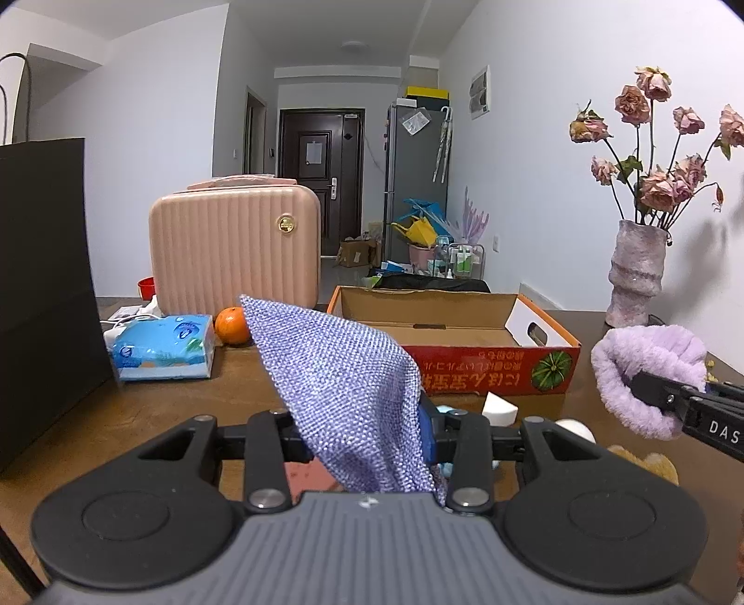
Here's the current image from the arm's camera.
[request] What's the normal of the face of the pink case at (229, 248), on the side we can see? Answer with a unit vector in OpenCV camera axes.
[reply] (0.09, 0.31, -0.95)
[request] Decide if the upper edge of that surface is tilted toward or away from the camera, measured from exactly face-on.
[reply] Toward.
